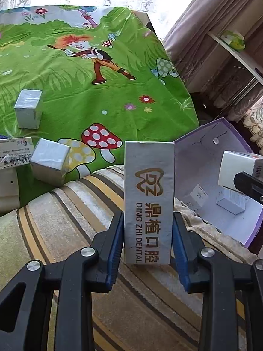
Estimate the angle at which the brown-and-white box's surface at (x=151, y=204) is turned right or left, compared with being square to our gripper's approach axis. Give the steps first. Normal (right, down, forward): (-0.05, 0.09, -1.00)
Fingers: (0.06, -0.30, 0.95)
Result: Right by 1°.
